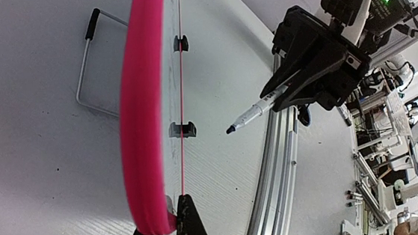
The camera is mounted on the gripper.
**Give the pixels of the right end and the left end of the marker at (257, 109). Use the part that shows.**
(286, 85) and (226, 133)

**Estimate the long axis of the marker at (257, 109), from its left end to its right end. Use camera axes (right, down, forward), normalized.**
[0.72, -0.47, 0.51]

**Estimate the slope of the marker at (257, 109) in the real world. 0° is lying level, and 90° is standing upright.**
17 degrees

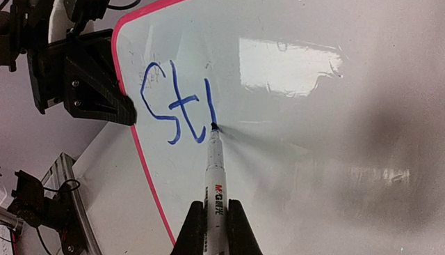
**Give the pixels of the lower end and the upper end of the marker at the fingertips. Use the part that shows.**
(216, 254) and (214, 122)

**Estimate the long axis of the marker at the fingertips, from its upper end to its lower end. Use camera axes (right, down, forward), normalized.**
[0.04, 0.58, -0.81]

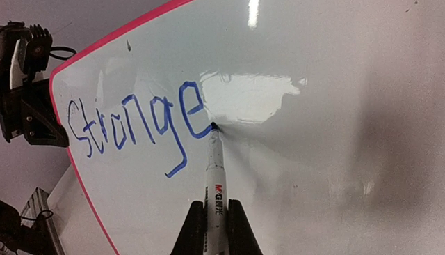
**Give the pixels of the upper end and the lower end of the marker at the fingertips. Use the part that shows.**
(215, 122) and (216, 254)

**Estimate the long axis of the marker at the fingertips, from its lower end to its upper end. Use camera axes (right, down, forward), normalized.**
[-0.03, -0.48, 0.88]

